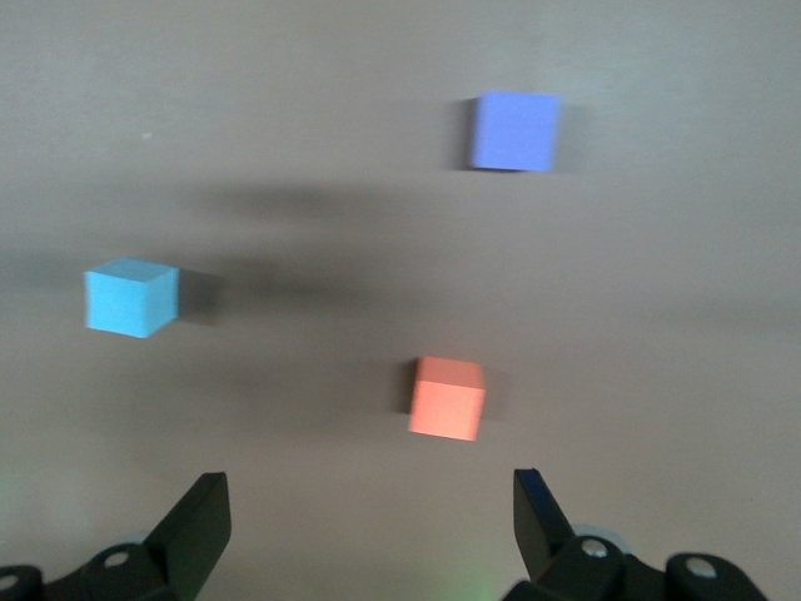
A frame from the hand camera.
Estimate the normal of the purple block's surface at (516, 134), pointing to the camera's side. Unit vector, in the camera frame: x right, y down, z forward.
[-0.06, 0.34, -0.94]
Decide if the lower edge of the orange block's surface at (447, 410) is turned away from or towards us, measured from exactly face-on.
Away from us
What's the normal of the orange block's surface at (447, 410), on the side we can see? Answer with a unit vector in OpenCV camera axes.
[-0.07, 0.30, -0.95]
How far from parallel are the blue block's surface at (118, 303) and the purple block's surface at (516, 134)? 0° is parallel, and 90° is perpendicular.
2 deg
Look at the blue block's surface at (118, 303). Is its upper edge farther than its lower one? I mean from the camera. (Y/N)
N
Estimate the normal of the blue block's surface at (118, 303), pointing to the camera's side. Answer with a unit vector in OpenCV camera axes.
[-0.05, 0.31, -0.95]
